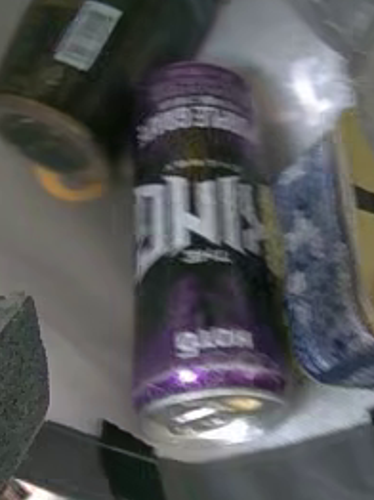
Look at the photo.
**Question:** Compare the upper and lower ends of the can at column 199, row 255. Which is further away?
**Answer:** The upper end.

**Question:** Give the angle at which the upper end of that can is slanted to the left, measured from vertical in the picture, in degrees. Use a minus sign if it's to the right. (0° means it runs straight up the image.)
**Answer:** 4

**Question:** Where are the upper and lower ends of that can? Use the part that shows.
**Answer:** column 185, row 63 and column 214, row 444

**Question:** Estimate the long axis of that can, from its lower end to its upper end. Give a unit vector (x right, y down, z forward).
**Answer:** [-0.05, -0.87, 0.50]

